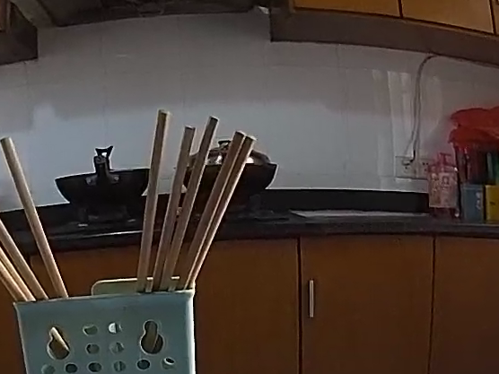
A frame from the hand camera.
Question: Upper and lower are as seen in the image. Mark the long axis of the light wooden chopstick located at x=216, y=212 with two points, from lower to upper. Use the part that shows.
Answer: x=184, y=289 and x=250, y=135

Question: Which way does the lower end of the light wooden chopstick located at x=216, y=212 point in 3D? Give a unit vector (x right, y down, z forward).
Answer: x=-0.39, y=0.88, z=0.25

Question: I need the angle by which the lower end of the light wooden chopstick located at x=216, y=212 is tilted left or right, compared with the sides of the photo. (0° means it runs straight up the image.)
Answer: Left by 23 degrees

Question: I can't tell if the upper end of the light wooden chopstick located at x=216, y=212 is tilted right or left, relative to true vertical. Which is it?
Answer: Right

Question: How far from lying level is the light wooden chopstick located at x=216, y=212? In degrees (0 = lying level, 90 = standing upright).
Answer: 60 degrees

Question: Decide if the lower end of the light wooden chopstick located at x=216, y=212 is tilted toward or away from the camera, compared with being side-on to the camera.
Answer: Away

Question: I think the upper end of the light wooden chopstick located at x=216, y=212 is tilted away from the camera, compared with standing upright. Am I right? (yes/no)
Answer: No

